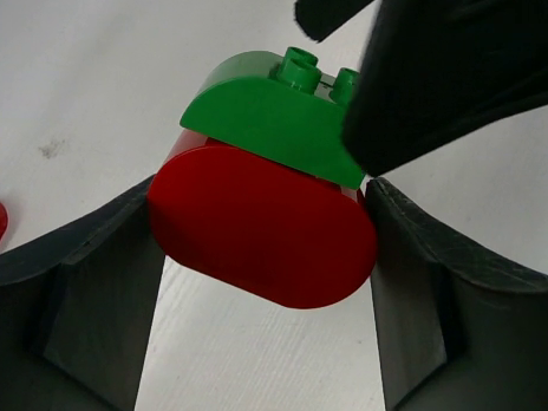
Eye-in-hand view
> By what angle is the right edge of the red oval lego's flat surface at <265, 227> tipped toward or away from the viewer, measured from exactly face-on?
toward the viewer by 4 deg
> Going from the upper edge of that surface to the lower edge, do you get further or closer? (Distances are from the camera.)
further
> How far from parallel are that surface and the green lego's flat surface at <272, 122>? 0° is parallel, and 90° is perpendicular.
1 deg
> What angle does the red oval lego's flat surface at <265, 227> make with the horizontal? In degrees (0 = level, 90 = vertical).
34 deg
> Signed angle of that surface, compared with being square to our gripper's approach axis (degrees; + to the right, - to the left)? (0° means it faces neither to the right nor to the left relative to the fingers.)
-2
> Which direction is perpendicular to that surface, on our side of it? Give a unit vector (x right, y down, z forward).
(-0.05, 0.49, -0.87)
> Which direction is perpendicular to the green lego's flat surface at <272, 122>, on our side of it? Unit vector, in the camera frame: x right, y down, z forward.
(-0.05, 0.48, -0.88)
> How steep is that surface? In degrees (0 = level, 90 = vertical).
33 deg
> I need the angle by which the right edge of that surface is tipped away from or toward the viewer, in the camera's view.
toward the viewer by 3 deg
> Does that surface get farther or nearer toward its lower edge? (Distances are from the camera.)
farther
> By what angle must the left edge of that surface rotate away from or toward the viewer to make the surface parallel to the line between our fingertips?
turn it toward the viewer by 2 deg
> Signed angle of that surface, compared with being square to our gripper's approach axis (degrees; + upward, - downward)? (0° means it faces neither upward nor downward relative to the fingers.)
30
